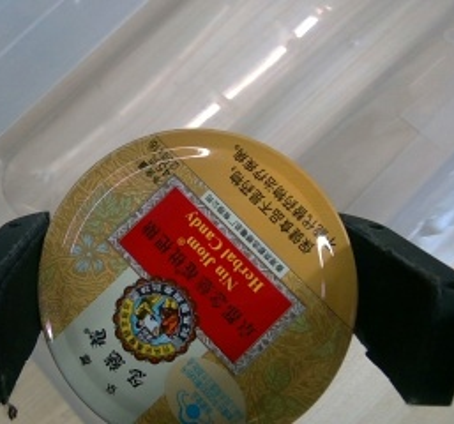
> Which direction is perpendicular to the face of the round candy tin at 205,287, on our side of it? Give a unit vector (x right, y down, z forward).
(0.15, -0.07, -0.99)
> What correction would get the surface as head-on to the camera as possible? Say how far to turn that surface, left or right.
turn it left by 5 degrees
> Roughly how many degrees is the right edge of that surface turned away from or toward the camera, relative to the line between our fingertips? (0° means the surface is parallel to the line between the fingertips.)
toward the camera by 2 degrees
